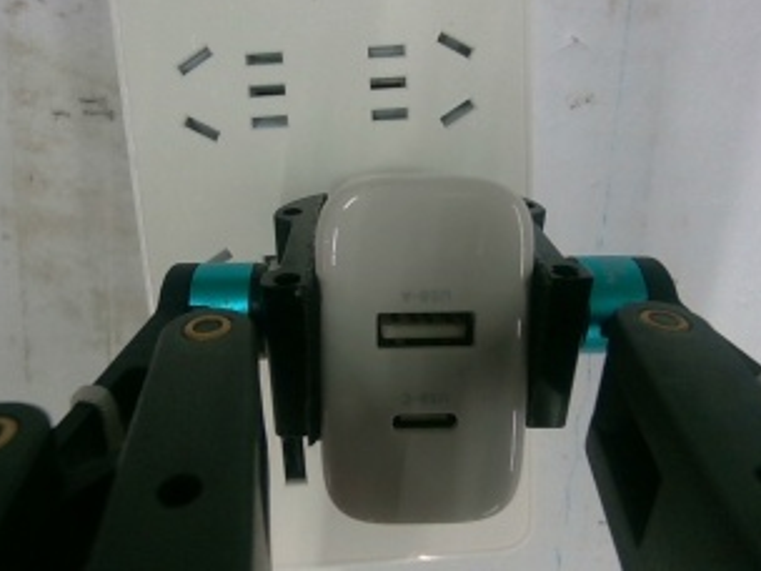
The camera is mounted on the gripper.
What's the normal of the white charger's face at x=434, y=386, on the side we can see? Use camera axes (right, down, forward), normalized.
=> (0.04, 0.18, -0.98)
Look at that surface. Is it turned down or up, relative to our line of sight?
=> down
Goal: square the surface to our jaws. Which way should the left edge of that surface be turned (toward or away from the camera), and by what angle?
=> 0 degrees
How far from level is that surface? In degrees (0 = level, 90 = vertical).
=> 2 degrees
